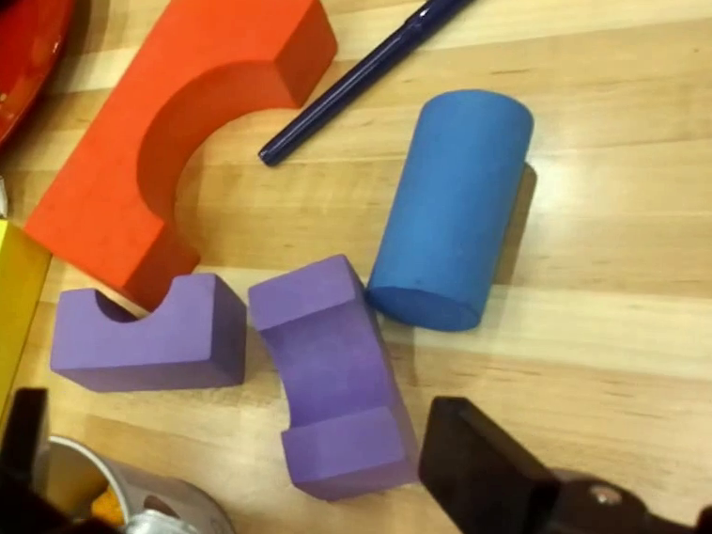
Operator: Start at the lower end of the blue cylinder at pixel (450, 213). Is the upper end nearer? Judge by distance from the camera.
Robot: No
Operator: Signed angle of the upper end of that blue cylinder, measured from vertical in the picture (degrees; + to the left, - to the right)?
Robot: -16
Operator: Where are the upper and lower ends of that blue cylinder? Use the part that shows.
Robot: (485, 91) and (418, 326)
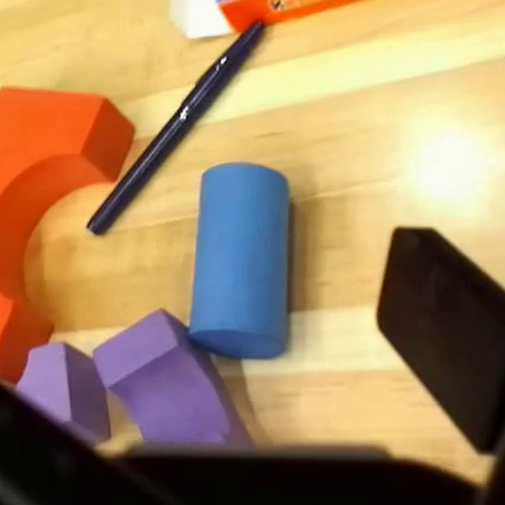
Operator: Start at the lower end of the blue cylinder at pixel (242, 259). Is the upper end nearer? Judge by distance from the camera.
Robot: No
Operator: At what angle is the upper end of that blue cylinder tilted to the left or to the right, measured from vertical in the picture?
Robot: 1 degree to the right
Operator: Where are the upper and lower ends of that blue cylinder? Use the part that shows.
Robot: (244, 164) and (240, 358)
